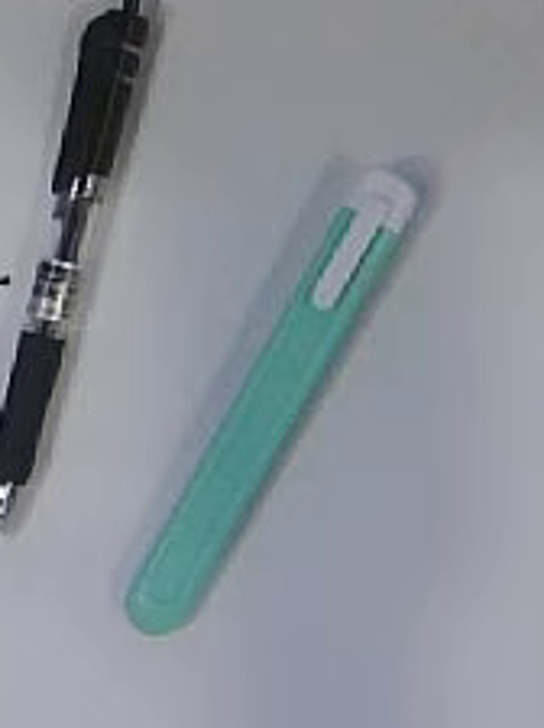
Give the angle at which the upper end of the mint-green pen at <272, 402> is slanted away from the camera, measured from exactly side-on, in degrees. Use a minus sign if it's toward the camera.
-7

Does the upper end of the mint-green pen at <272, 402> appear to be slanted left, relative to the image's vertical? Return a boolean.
False

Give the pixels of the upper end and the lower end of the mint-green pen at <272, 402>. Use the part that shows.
<399, 176> and <144, 632>

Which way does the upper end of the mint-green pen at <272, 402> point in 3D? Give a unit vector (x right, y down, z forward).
[0.48, -0.87, -0.10]

